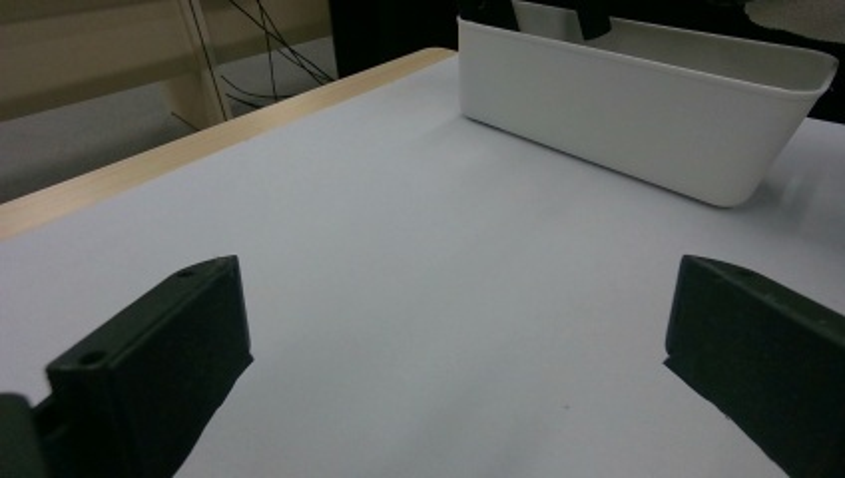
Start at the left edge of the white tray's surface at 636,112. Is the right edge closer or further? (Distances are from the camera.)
Closer.
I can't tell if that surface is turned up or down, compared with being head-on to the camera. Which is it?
Down.
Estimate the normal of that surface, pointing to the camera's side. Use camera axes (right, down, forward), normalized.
x=-0.64, y=0.52, z=-0.56
